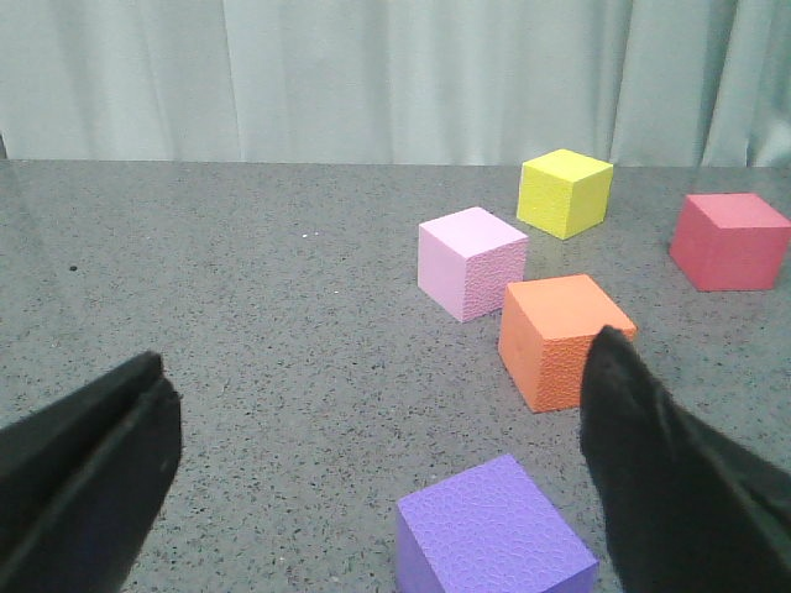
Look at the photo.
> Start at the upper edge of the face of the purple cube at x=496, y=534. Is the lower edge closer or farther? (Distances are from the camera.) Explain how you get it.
Normal (right, down, forward): [-0.01, -0.82, -0.57]
Result: Closer
